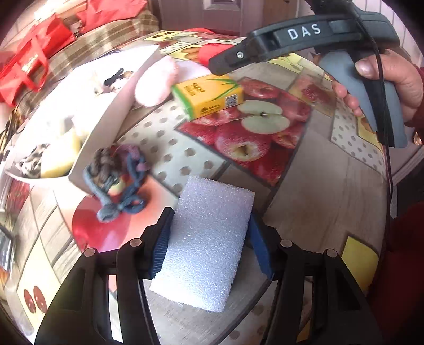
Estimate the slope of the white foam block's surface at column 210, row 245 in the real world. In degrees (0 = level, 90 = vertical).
0 deg
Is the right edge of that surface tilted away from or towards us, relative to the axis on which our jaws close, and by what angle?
1 deg towards us
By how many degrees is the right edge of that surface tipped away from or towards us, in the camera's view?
0 deg
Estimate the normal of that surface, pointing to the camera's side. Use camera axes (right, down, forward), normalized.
(0.00, -0.48, -0.88)
